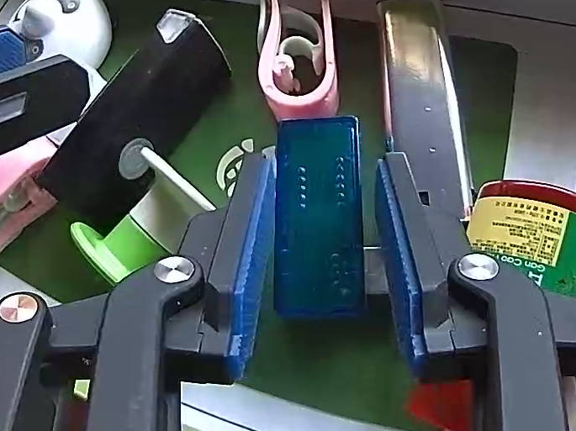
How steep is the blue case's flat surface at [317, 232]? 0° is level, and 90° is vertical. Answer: 9 deg.
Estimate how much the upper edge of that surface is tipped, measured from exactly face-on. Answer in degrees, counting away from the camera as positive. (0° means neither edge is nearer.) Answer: 7
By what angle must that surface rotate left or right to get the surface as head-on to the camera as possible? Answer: Turn it right by 5 deg.
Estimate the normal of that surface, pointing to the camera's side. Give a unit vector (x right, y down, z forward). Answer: [-0.14, -0.15, -0.98]
